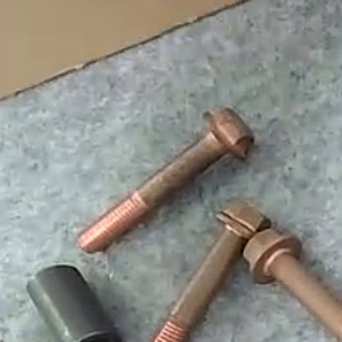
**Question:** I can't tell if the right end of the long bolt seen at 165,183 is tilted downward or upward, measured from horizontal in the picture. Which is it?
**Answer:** up

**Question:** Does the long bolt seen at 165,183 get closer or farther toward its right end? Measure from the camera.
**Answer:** closer

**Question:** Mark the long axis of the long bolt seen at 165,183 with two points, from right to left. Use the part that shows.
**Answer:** 243,121 and 83,249

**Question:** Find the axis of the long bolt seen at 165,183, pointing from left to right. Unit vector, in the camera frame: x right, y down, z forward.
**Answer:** [0.72, -0.64, -0.27]

